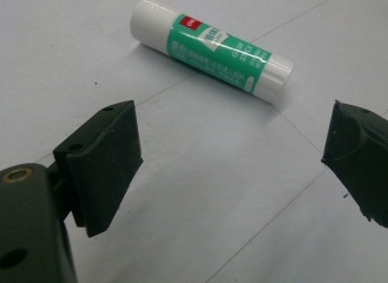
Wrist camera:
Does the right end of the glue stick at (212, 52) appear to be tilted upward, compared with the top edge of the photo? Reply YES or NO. NO
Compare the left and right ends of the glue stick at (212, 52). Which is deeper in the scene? The left end
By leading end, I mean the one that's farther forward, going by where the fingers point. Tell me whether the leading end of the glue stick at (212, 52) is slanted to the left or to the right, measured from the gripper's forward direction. To the left
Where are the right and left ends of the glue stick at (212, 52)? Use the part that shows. (287, 86) and (131, 16)
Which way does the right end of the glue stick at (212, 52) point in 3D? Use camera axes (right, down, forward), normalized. x=0.87, y=0.44, z=-0.21
